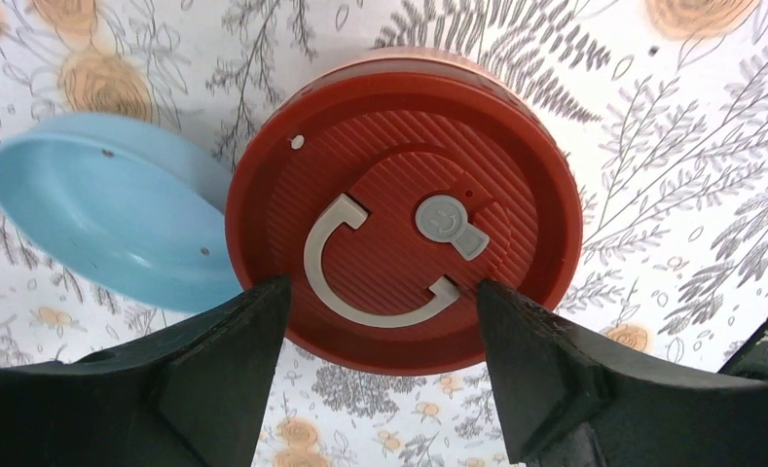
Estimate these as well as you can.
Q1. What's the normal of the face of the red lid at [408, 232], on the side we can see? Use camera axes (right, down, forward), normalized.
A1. (-0.04, 0.50, -0.86)

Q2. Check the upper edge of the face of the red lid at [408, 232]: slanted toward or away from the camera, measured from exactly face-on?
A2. toward the camera

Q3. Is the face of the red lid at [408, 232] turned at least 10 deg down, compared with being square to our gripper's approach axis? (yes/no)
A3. no

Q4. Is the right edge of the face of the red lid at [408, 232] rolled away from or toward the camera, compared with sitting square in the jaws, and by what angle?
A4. toward the camera by 2 deg

